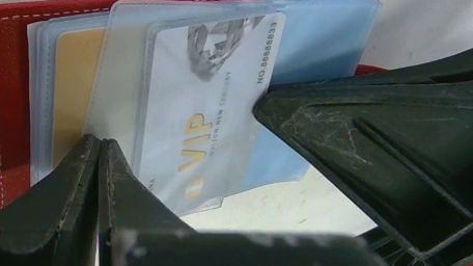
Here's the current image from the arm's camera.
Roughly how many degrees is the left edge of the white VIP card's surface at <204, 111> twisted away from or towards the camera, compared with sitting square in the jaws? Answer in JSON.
{"direction": "towards", "degrees": 24}
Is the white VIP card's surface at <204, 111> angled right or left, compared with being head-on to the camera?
right
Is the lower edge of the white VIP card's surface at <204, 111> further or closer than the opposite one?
further
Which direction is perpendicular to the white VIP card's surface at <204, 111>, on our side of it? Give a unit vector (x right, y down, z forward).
[0.57, 0.56, -0.60]
